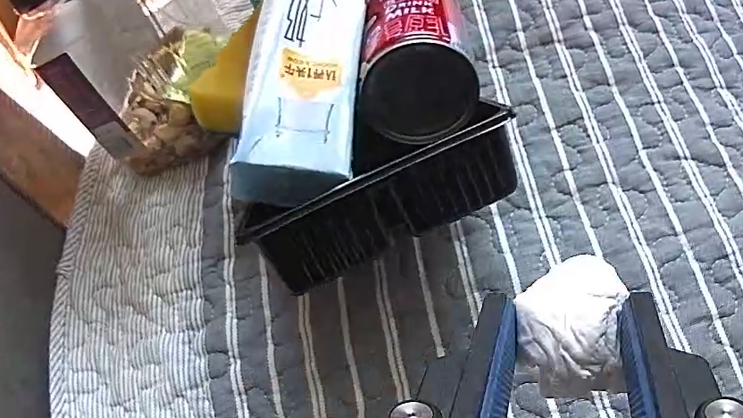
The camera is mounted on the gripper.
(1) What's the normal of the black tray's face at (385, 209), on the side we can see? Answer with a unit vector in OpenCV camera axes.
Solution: [0.16, 0.48, -0.86]
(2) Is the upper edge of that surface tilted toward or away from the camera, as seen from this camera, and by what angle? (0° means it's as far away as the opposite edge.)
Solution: toward the camera by 29 degrees
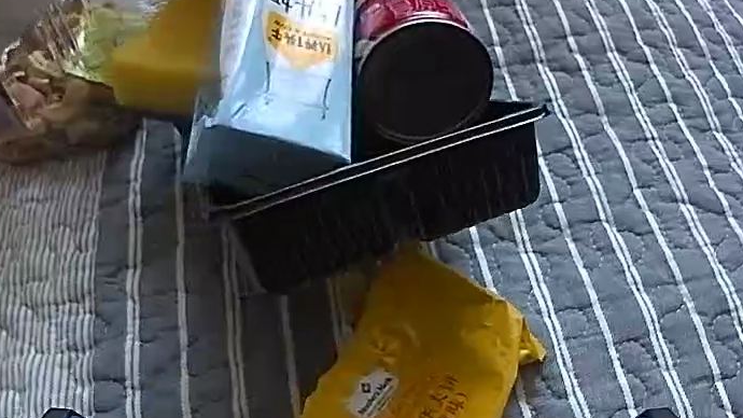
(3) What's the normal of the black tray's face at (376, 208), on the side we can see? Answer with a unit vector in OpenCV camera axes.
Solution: [0.32, 0.39, -0.86]
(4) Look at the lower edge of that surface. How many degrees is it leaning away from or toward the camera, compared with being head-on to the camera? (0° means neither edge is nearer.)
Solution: away from the camera by 24 degrees
